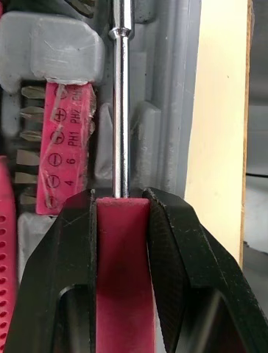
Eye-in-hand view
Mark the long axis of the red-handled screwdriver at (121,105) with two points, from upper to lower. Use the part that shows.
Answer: (120,0) and (121,197)
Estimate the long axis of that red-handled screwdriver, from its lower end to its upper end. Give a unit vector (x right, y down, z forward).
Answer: [0.00, -1.00, -0.03]
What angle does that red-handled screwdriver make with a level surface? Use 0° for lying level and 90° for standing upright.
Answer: 4 degrees
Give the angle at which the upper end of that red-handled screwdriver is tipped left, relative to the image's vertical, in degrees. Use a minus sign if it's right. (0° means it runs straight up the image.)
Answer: 0
